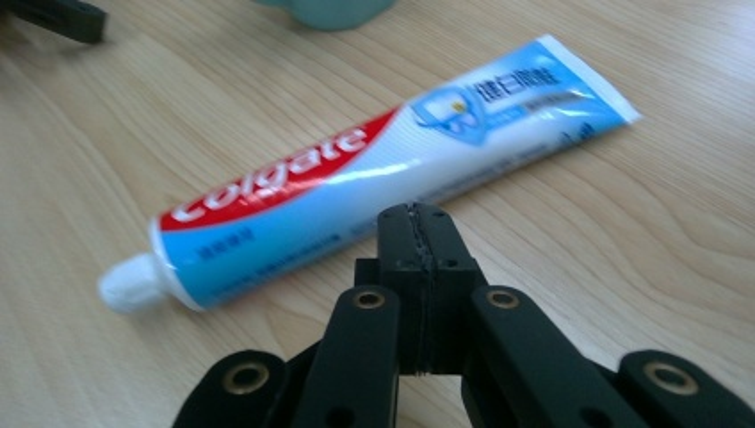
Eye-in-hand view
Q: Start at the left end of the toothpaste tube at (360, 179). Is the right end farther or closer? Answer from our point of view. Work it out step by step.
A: Ends: right (615, 56); left (105, 302)
Axis, left to right (right, down, forward): x=0.87, y=-0.44, z=0.22
Result: farther
